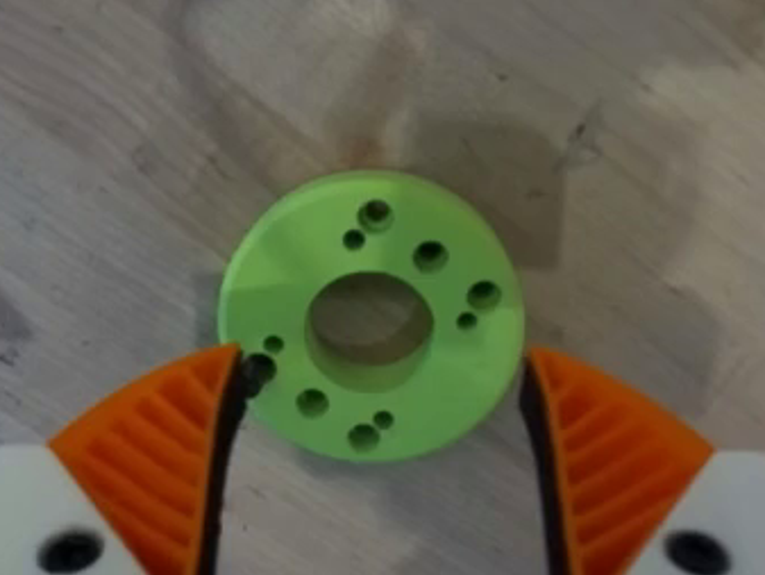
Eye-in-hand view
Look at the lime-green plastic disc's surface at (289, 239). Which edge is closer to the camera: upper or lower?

Upper.

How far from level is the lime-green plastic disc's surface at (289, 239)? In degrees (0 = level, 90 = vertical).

3 degrees.

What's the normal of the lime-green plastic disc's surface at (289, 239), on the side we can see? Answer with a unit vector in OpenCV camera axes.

(-0.01, 0.37, -0.93)

